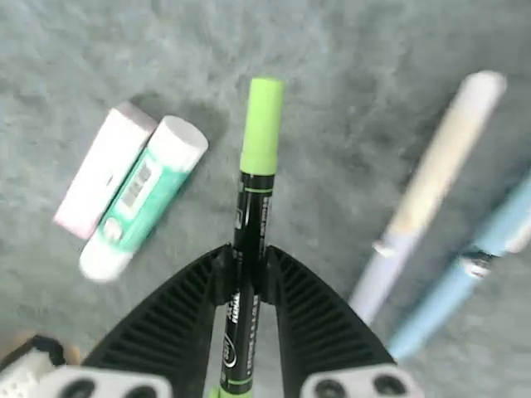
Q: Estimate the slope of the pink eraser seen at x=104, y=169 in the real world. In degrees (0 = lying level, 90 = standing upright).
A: 1 degree
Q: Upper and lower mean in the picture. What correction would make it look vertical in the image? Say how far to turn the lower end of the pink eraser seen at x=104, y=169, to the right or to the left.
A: turn it right by 30 degrees
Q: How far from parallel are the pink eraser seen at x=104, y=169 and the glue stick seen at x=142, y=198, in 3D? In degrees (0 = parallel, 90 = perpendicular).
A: 2 degrees
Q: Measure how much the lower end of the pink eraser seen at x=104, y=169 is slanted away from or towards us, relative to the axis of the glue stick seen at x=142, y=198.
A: 0 degrees
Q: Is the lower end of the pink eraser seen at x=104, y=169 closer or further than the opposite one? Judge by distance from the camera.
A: further
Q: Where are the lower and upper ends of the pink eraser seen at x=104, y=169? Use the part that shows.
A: x=67, y=232 and x=138, y=108
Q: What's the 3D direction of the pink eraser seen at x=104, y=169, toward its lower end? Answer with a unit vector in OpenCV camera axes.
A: [-0.59, 0.72, 0.37]
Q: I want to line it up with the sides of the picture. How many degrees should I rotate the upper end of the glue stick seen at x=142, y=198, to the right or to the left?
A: turn it left by 30 degrees
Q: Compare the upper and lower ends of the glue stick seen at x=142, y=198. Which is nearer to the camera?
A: upper
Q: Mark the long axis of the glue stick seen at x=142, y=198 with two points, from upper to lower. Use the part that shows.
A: x=187, y=121 and x=94, y=280
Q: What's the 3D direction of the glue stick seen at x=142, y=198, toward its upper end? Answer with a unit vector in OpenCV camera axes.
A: [0.55, -0.74, -0.38]
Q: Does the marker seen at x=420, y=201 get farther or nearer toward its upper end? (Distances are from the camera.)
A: nearer
